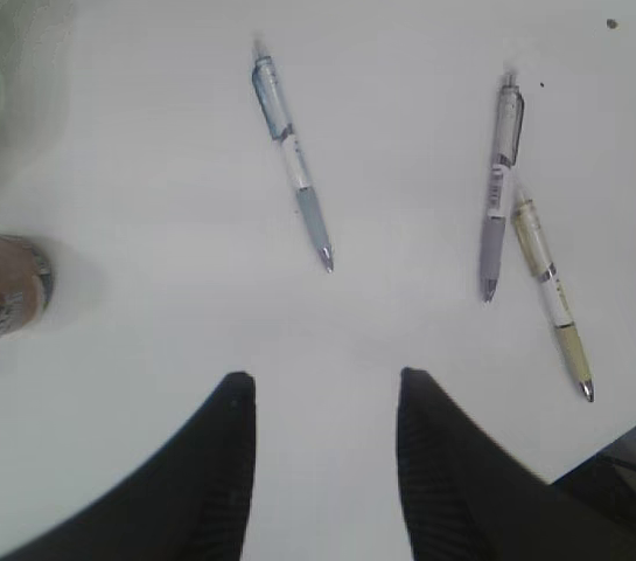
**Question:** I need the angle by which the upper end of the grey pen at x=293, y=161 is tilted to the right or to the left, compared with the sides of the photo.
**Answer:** Left by 20°.

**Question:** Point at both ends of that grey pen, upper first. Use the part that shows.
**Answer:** x=251, y=42 and x=332, y=271

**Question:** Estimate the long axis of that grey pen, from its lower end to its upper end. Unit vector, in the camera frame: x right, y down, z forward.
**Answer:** (-0.34, -0.94, -0.08)

